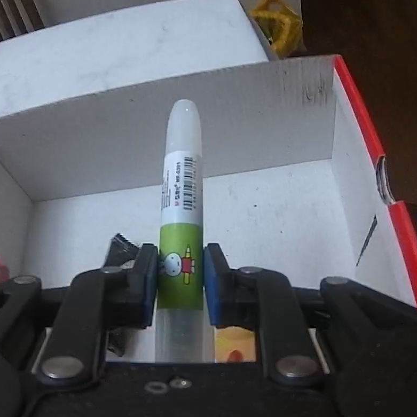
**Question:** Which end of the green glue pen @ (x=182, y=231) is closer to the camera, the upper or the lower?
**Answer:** Lower.

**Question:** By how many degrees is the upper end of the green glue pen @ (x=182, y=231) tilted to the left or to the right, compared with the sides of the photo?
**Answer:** Right by 2 degrees.

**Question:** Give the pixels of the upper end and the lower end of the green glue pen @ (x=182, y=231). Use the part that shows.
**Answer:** (x=186, y=99) and (x=178, y=362)

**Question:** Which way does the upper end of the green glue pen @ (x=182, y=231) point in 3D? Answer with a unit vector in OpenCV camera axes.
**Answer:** (-0.01, -0.90, 0.44)

